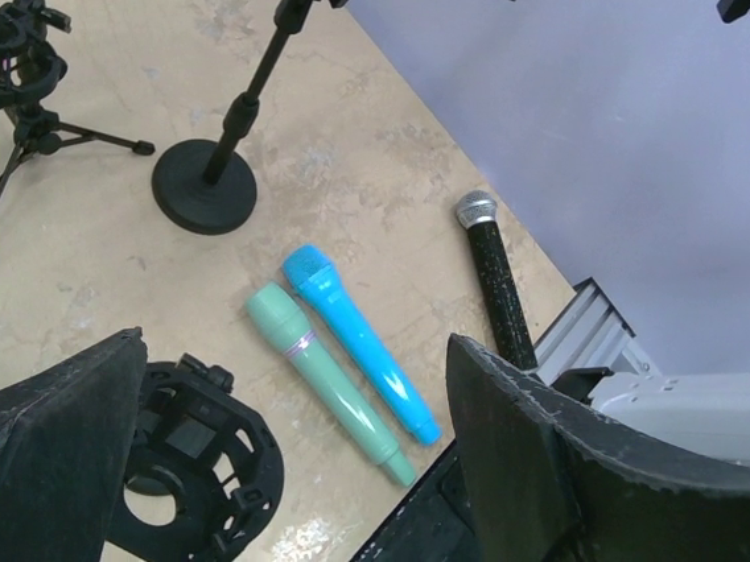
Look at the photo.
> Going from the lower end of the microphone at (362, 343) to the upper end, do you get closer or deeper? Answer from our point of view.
closer
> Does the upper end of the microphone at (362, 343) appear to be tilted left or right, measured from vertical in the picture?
left
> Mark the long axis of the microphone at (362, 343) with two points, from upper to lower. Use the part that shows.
(294, 252) and (435, 441)
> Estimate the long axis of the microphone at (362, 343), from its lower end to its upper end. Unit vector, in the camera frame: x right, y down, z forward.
x=-0.60, y=-0.80, z=-0.09
